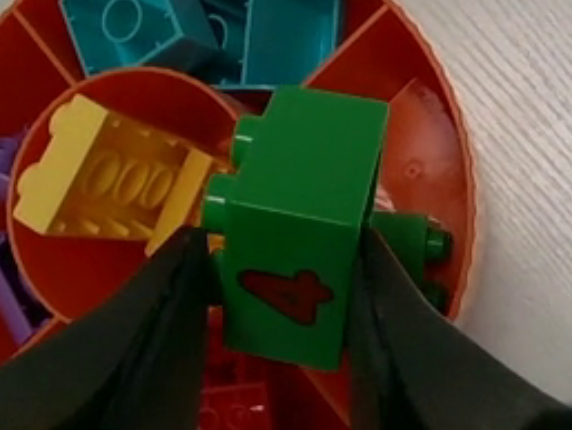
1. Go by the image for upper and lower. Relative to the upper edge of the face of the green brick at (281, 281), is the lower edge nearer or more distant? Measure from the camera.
more distant
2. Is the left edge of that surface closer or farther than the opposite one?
farther
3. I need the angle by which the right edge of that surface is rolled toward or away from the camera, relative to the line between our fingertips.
toward by 11 degrees
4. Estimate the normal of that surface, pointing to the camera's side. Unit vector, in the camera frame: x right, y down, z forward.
x=-0.23, y=0.58, z=-0.78
